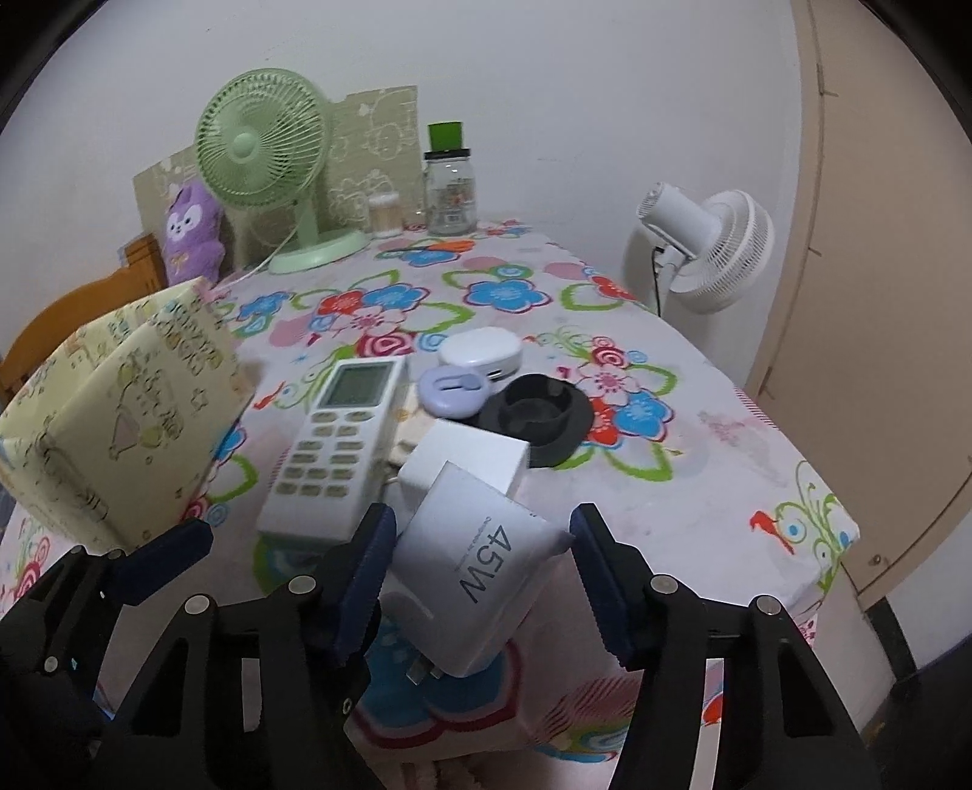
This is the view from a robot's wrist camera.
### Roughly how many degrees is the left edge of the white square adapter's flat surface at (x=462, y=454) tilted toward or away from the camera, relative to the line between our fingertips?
Away by 1°.

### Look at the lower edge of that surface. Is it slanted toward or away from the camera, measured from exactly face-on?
Toward.

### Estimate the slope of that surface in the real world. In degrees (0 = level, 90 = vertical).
2°.

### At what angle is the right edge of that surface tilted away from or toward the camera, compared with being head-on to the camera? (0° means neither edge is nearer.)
Toward by 4°.

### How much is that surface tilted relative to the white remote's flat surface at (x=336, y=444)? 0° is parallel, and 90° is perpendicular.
3°.

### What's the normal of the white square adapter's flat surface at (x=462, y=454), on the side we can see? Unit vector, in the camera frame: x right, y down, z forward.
(-0.01, -0.77, -0.64)

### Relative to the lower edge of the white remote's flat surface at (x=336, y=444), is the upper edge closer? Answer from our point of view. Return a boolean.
False

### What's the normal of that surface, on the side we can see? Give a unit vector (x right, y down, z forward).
(-0.05, -0.78, -0.62)

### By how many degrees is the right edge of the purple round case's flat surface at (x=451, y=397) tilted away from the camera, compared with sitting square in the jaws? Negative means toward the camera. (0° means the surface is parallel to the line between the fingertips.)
0

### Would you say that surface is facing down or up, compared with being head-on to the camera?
Up.

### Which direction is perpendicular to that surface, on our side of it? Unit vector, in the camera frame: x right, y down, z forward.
(0.02, -0.71, -0.70)

